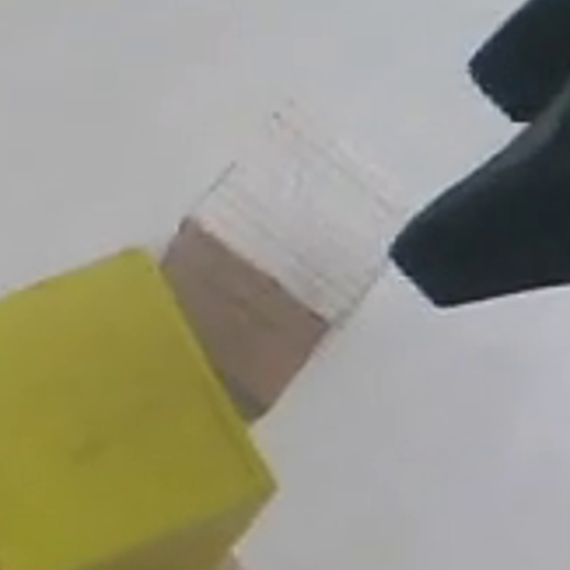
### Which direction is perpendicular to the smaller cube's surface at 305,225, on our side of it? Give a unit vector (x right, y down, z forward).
x=0.31, y=-0.50, z=-0.81

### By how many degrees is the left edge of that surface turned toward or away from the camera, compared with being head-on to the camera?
Toward the camera by 22°.

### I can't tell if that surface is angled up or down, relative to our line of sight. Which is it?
Up.

